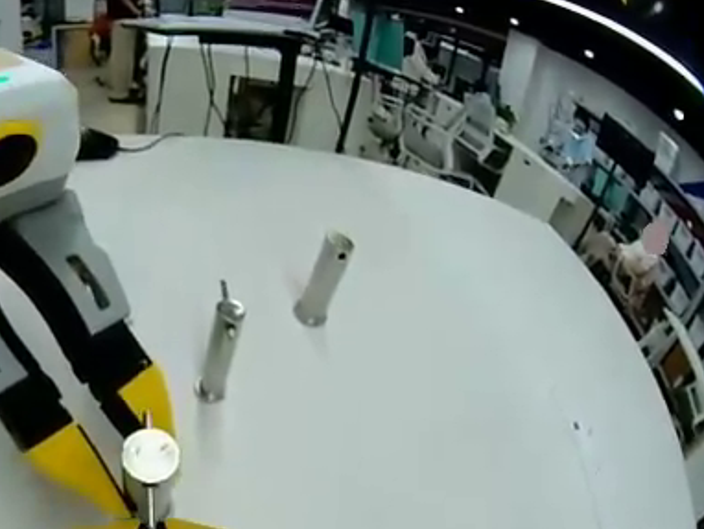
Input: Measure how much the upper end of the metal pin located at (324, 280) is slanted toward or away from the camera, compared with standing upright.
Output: 1 degree away.
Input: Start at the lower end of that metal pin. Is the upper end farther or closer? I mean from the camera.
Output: Closer.
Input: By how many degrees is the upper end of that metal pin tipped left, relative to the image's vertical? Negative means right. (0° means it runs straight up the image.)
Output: -23
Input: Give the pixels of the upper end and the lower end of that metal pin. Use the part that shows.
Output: (343, 235) and (305, 324)
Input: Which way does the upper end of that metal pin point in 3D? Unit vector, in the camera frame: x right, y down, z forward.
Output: x=0.38, y=-0.79, z=-0.48
